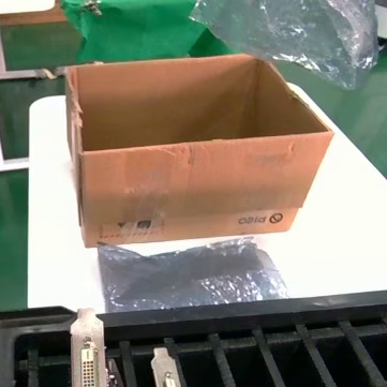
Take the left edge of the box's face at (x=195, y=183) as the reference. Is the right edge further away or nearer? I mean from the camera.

Further away.

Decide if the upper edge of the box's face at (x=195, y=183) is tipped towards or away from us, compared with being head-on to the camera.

Towards.

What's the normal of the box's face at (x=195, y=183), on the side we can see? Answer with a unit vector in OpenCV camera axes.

[0.27, 0.65, -0.71]

